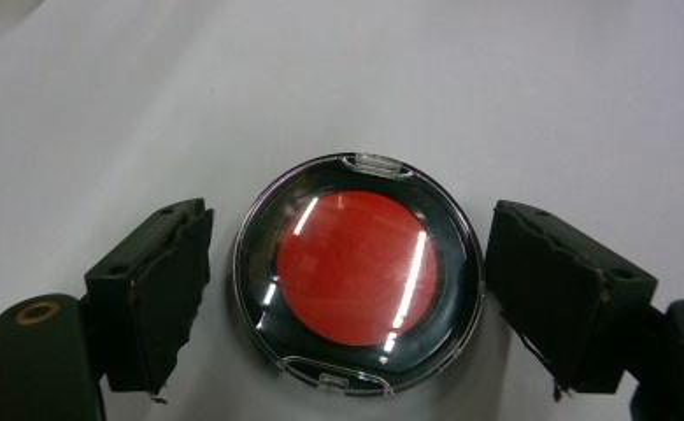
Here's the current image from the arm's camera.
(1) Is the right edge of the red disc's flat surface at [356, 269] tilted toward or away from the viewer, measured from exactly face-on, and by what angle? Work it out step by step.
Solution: Normal (right, down, forward): [0.08, -0.39, -0.92]
Result: away from the viewer by 7°
